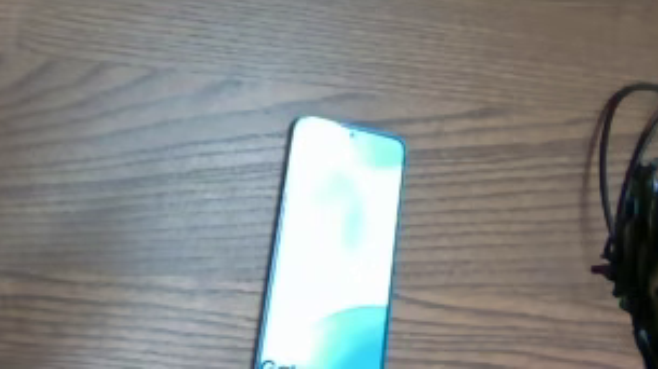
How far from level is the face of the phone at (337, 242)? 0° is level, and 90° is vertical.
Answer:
1 degree
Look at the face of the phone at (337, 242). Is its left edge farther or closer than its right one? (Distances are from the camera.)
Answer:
closer
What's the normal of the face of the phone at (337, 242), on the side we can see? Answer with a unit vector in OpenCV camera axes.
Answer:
(0.32, -0.03, -0.95)
